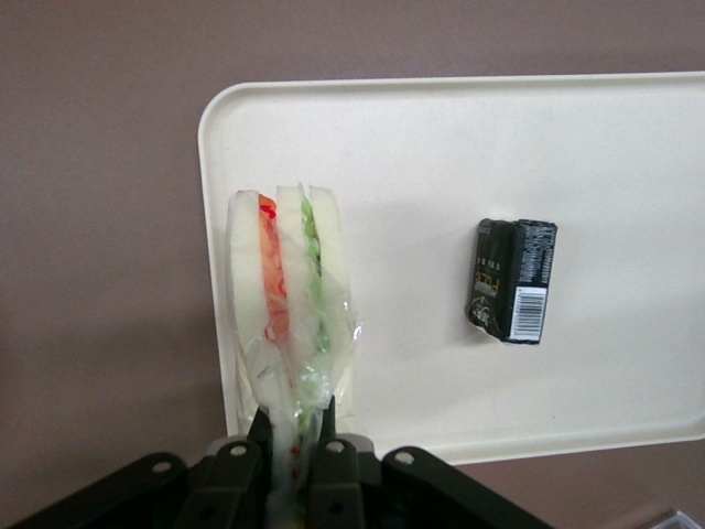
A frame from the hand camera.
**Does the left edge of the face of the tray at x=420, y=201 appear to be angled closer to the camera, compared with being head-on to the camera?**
yes

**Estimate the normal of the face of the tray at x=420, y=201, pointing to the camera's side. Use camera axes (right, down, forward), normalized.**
x=0.08, y=0.13, z=-0.99

